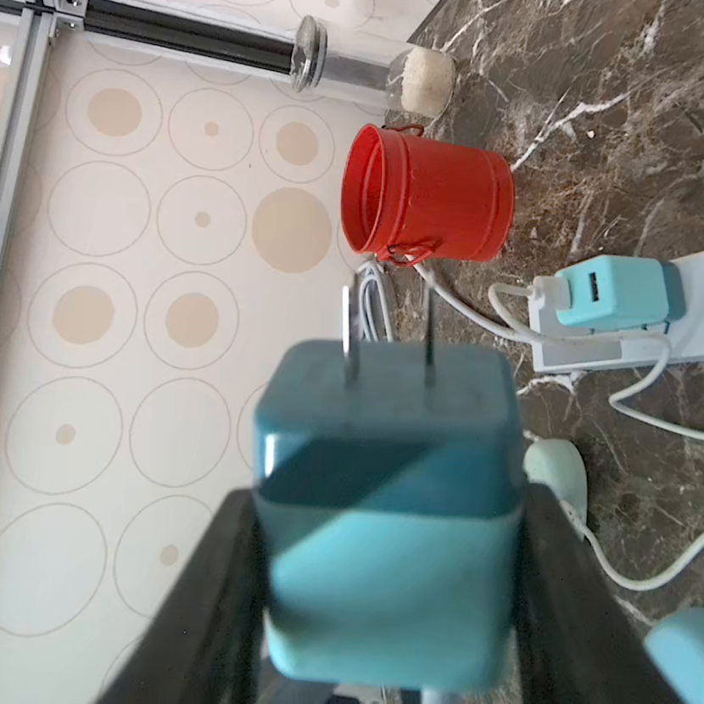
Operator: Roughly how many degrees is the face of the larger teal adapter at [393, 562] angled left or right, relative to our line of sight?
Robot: 7° left
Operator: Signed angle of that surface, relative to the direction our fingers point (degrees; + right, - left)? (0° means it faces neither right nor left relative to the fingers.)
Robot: -5
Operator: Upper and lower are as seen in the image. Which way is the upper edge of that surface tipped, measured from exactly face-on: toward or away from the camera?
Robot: Toward the camera
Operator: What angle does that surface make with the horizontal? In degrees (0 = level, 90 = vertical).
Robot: 65°
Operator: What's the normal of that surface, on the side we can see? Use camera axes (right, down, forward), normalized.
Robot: (-0.15, 0.46, -0.87)
